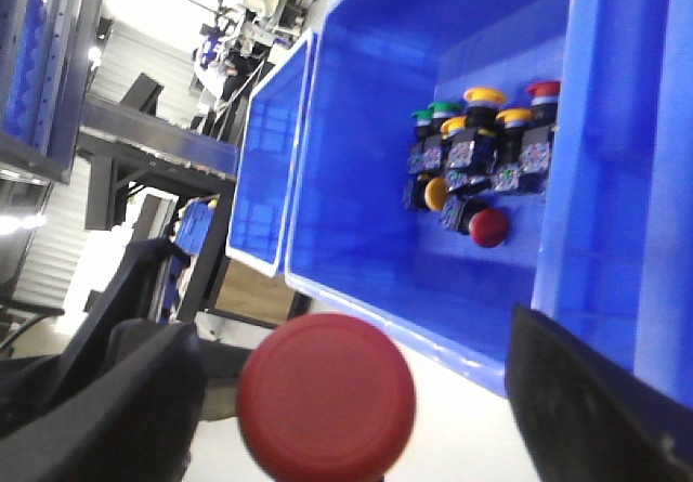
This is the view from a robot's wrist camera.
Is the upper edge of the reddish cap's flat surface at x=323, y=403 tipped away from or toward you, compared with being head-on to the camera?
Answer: away
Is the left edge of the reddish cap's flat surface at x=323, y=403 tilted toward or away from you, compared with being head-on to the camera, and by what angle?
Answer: toward by 1°
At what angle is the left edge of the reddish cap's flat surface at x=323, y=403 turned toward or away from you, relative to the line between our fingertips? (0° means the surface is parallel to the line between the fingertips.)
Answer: toward by 4°
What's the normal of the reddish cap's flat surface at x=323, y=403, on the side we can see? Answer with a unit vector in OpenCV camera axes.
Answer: (0.06, -0.46, -0.89)
